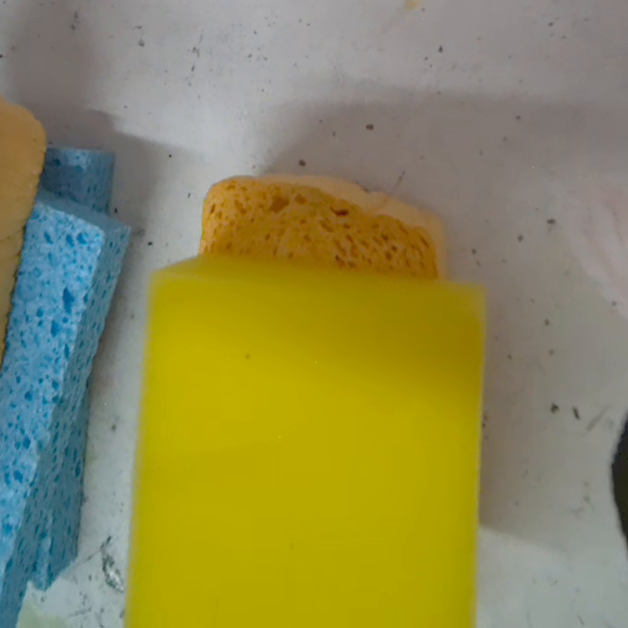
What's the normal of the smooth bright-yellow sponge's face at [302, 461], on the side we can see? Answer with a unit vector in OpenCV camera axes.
[-0.22, 0.22, -0.95]
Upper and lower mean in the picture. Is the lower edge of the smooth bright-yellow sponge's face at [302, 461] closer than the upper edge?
no
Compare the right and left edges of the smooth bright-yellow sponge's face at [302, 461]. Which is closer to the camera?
right
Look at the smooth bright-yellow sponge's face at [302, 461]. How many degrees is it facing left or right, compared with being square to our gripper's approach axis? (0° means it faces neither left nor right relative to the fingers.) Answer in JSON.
{"direction": "left", "degrees": 17}
